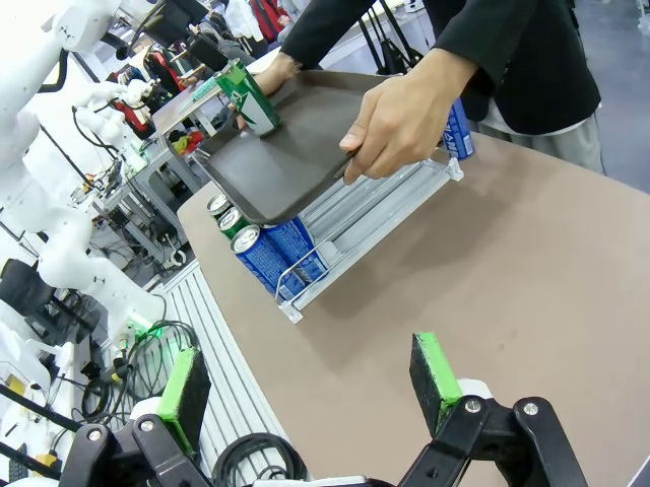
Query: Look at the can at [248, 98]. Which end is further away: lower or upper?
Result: The lower end.
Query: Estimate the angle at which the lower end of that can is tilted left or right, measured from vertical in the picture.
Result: Right by 36°.
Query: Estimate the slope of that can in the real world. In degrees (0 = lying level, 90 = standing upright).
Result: 75°.
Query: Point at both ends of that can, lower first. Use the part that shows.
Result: [272, 131] and [224, 65]
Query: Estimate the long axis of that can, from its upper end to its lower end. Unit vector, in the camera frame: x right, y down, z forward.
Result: (0.38, 0.47, 0.79)
